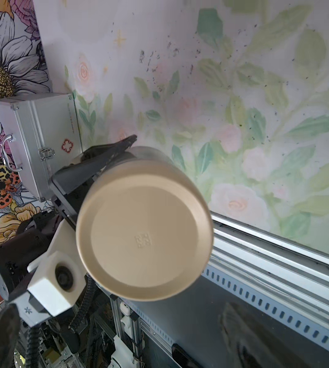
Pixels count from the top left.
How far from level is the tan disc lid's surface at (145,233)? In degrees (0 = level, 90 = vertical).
44 deg
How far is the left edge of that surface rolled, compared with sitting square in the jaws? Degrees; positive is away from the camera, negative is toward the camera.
3
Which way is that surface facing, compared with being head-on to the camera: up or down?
down
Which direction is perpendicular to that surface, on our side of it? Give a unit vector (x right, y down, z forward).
[0.13, 0.23, -0.96]
